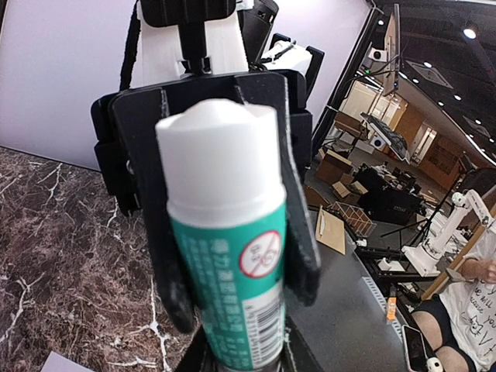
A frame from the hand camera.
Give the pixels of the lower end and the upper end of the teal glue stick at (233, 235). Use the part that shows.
(255, 371) and (214, 99)
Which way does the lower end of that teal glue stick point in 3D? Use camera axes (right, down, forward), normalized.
x=0.10, y=0.92, z=0.38
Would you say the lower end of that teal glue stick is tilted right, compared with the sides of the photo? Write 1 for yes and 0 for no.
1
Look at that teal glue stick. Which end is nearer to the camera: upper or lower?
Upper
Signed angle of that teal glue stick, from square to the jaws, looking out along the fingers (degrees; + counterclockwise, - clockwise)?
5
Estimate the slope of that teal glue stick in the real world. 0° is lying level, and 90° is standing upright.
62°
